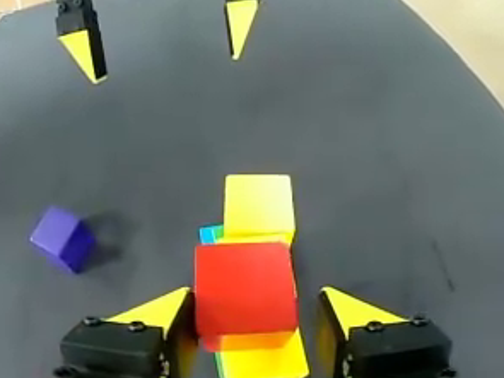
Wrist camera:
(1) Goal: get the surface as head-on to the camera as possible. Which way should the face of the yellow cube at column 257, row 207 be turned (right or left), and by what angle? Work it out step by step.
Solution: Normal (right, down, forward): x=-0.02, y=-0.56, z=-0.83
Result: 0°.
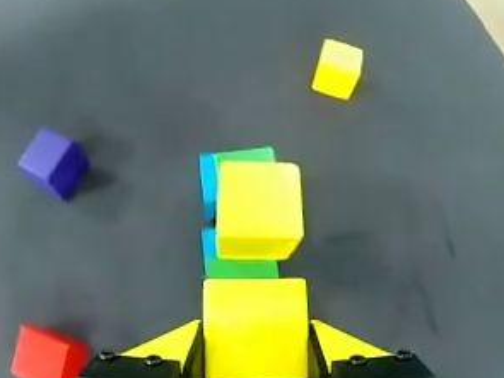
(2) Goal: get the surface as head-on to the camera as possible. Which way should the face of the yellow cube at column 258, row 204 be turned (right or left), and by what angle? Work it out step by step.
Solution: Normal (right, down, forward): x=0.07, y=-0.42, z=-0.91
Result: Turn it left by 6°.
